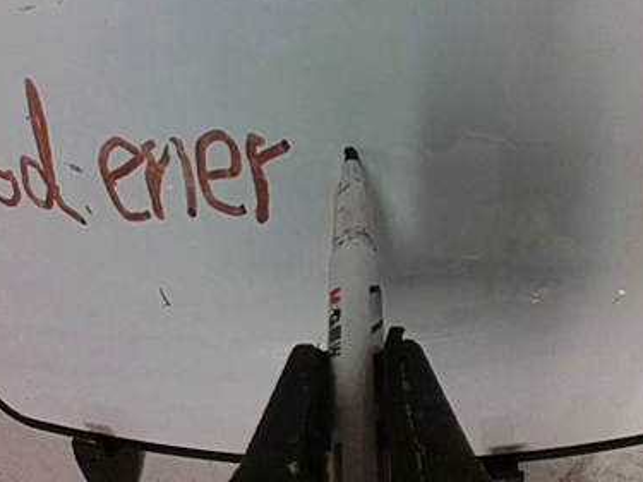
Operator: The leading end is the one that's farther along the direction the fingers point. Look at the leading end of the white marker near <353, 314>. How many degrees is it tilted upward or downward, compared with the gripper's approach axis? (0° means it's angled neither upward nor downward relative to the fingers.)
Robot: 5 degrees down.
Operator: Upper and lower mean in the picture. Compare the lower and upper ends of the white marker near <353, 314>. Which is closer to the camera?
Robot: Lower.
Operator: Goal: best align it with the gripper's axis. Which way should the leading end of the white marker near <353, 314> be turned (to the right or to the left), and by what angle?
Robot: 0 degrees.
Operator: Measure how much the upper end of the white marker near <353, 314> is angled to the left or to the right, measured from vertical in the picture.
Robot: 0 degrees.
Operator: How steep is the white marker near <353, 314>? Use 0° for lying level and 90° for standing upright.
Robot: 27 degrees.
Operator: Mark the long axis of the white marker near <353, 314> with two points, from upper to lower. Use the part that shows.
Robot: <353, 148> and <354, 481>
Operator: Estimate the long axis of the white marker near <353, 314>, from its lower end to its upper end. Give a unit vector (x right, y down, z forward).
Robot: (0.05, -0.61, 0.79)
